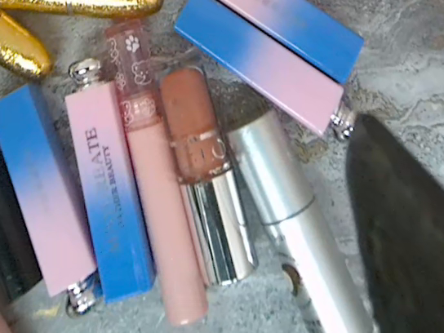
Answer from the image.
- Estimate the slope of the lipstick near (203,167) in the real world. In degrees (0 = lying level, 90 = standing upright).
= 2 deg
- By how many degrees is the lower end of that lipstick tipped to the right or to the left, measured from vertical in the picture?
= 14 deg to the right
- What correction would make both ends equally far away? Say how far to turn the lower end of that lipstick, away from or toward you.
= turn it 12 deg toward me
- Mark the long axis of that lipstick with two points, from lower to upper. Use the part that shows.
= (231,283) and (179,68)
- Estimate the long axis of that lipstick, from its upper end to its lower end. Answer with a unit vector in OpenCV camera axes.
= [0.26, 0.94, 0.20]
